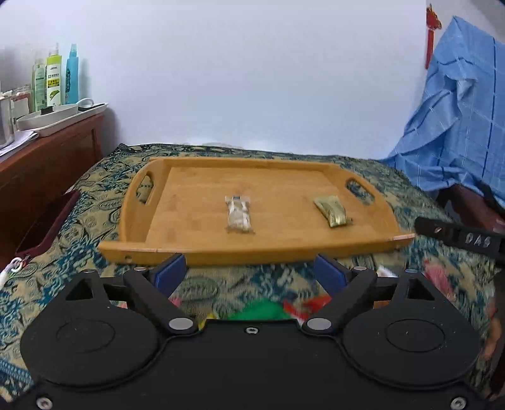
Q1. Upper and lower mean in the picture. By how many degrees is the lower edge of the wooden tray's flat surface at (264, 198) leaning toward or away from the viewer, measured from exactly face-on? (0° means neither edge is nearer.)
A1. Toward by 61 degrees

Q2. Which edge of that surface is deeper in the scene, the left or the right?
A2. Right

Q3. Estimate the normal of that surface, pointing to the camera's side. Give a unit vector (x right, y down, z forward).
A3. (0.10, -0.85, -0.51)

